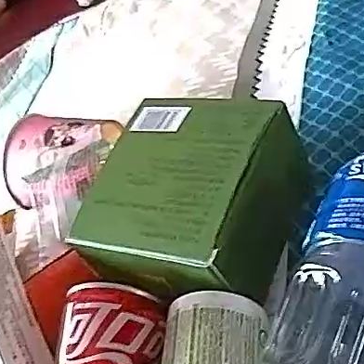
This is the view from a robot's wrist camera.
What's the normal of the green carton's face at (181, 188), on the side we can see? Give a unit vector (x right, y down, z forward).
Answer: (-0.48, -0.58, -0.65)
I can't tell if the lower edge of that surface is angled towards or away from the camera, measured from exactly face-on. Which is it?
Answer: Towards the camera.
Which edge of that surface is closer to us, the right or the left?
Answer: The right edge.
